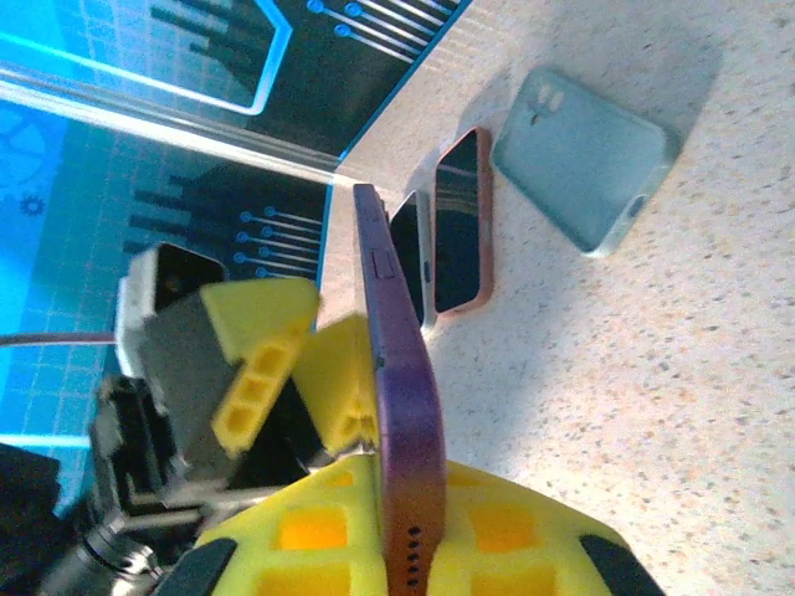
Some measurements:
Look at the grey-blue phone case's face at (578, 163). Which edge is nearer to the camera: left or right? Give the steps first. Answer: Normal (right, down, forward): [-0.90, -0.16, -0.41]
Result: the right edge
